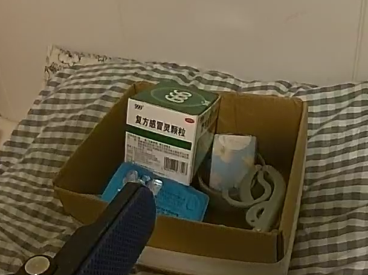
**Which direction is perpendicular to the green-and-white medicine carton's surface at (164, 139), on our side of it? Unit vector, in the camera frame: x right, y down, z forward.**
x=-0.33, y=0.32, z=-0.89

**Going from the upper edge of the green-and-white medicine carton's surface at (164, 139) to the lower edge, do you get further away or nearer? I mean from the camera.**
Further away

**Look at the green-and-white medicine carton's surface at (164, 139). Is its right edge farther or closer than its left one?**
Closer

